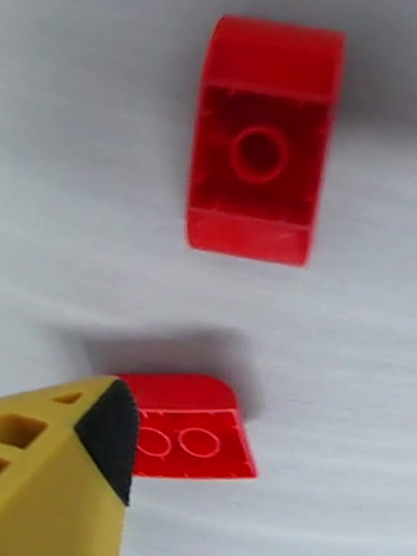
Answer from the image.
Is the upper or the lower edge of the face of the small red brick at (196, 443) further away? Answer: Lower.
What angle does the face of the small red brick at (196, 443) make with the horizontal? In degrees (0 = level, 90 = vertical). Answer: 6°.
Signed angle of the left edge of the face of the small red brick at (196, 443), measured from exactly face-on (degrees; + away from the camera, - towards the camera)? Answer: 9
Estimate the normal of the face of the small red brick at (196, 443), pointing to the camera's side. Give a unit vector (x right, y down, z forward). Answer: (-0.12, 0.30, -0.95)
